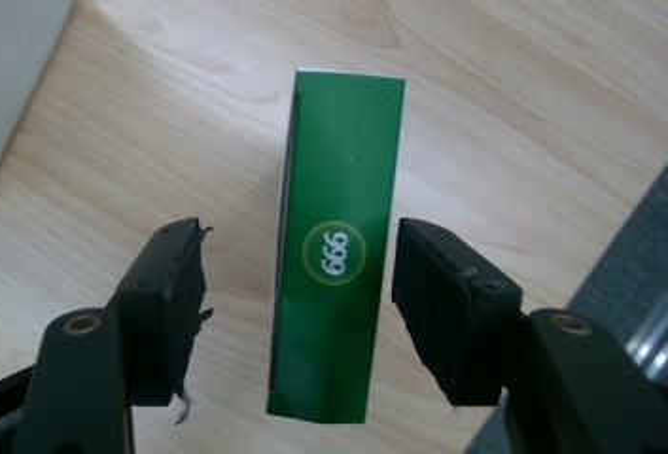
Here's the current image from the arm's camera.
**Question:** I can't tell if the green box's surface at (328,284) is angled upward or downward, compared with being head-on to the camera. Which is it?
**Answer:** Down

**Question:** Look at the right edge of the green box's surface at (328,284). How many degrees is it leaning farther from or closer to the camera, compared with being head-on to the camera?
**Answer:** Farther by 5°

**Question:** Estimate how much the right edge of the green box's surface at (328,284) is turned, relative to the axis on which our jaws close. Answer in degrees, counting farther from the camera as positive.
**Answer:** -4

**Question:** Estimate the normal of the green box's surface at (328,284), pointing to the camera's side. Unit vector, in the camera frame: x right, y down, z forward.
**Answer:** x=0.10, y=0.08, z=-0.99

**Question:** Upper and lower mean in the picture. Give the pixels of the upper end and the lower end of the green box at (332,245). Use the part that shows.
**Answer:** (347,72) and (316,422)

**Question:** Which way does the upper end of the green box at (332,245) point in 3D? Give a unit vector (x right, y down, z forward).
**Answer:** x=0.09, y=-0.99, z=-0.06

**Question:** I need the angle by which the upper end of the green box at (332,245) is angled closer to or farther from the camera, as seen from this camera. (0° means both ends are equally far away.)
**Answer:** Closer by 7°

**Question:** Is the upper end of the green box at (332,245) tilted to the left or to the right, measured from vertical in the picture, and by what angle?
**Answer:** Right by 5°

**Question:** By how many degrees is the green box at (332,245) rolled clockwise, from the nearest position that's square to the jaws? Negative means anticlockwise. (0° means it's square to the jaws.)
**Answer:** 4

